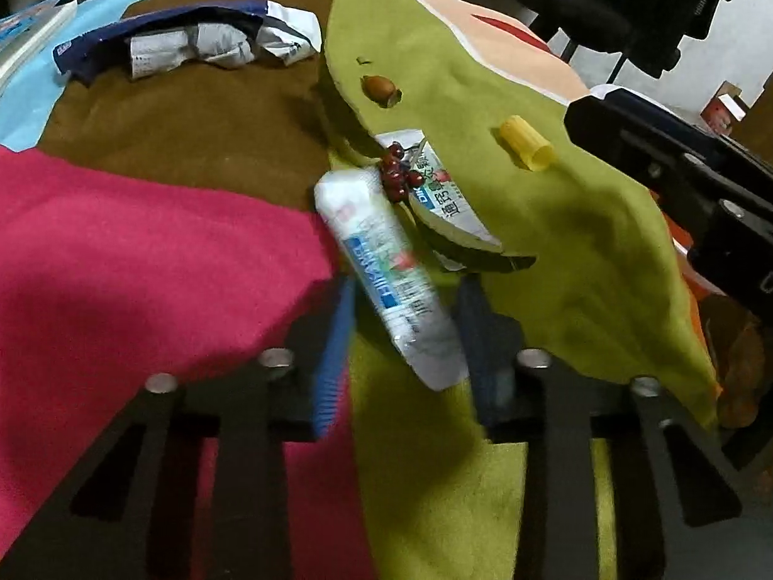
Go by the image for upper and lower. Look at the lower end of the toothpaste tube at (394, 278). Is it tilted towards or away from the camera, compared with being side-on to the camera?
towards the camera

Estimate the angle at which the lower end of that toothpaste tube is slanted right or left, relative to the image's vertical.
right by 28°

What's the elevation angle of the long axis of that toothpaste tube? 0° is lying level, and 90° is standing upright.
2°

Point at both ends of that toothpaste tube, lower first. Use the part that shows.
(453, 385) and (337, 168)

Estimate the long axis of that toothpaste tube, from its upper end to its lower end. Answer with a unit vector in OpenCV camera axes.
x=0.44, y=0.86, z=-0.25

